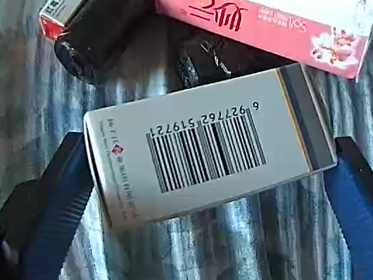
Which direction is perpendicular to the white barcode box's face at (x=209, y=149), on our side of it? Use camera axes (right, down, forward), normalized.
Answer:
x=0.12, y=-0.14, z=-0.98
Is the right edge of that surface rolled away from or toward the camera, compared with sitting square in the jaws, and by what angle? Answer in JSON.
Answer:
{"direction": "away", "degrees": 8}
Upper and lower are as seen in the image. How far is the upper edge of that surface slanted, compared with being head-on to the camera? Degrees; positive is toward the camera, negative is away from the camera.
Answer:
-7
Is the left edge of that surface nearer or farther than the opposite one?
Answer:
nearer
